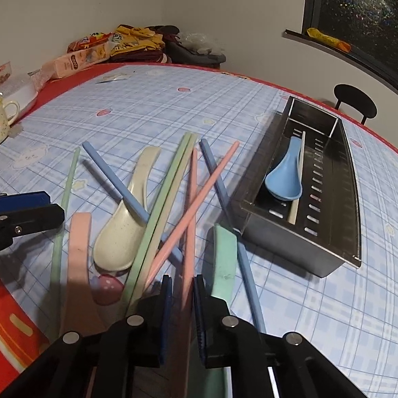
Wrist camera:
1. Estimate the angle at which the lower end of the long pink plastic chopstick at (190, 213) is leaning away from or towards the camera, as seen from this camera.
Towards by 46°
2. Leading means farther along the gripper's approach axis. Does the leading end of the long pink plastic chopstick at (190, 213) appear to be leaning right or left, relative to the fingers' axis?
Right
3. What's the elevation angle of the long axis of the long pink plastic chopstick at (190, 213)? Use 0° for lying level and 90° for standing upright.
4°
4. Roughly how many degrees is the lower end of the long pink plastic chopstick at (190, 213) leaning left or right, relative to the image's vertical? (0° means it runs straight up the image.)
Left by 33°
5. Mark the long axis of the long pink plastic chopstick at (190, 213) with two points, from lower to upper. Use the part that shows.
(142, 285) and (238, 141)
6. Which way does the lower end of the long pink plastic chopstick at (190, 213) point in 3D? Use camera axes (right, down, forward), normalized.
(-0.41, 0.62, -0.67)
